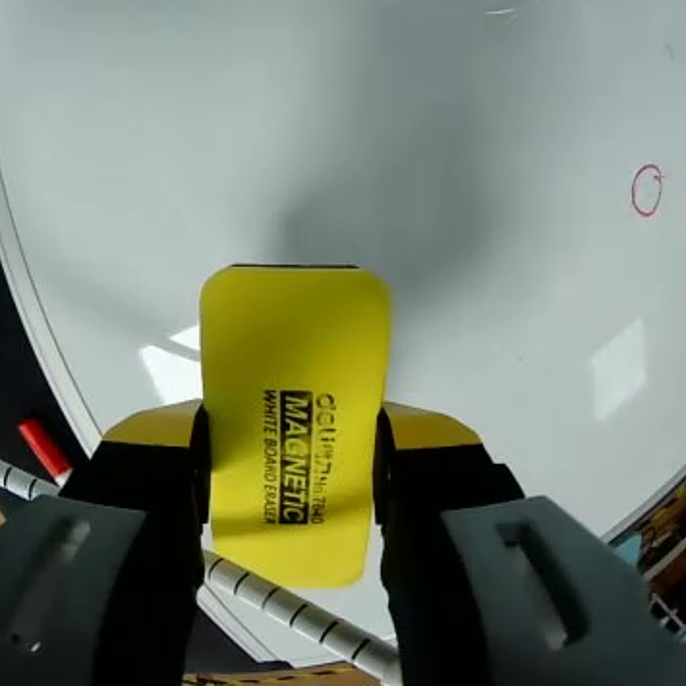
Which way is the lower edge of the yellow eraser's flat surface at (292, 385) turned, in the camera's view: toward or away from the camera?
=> Away from the camera
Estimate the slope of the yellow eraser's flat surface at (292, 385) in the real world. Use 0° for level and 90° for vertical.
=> 6 degrees
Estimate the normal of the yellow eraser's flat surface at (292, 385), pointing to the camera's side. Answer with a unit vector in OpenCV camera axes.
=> x=0.10, y=0.19, z=-0.98
